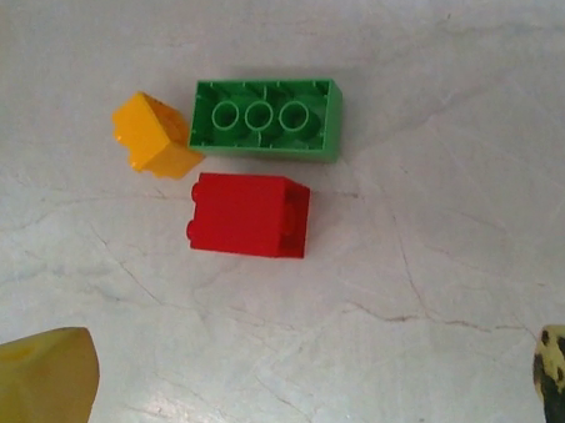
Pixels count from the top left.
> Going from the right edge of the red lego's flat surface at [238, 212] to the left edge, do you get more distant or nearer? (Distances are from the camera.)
More distant.
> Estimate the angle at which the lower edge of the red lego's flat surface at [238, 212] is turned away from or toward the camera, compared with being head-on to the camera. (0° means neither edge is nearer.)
6° toward the camera.
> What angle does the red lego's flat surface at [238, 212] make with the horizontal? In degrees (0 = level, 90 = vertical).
1°.
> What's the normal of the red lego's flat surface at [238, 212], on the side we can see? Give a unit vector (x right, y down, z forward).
[-0.37, -0.09, -0.92]
